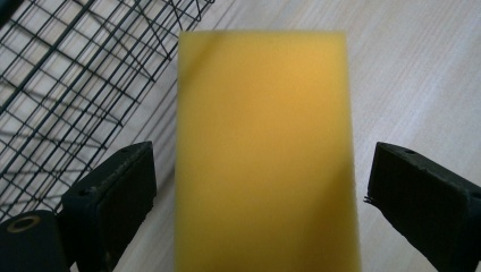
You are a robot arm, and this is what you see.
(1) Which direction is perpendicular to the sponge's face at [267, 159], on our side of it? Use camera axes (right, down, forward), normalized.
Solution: (0.00, -0.12, -0.99)
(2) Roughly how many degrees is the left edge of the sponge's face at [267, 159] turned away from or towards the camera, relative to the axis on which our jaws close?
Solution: 0 degrees
